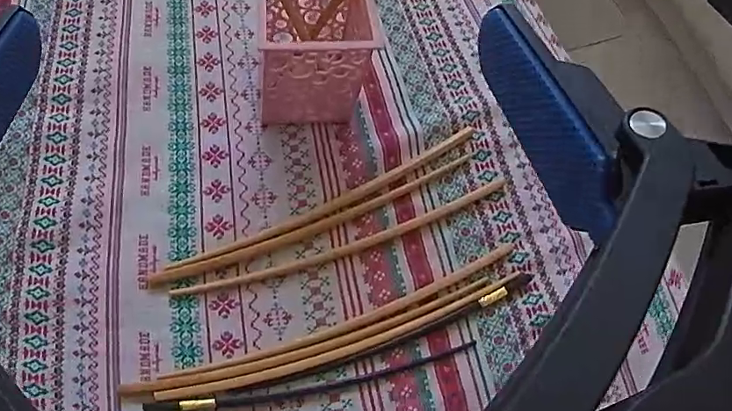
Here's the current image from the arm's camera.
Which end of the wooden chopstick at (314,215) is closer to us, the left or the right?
left
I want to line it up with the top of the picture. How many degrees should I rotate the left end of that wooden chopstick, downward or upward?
turn it up by 25°
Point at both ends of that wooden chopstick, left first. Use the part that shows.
(144,278) and (473,127)
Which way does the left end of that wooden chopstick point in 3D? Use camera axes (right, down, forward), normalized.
x=-0.83, y=0.45, z=-0.32
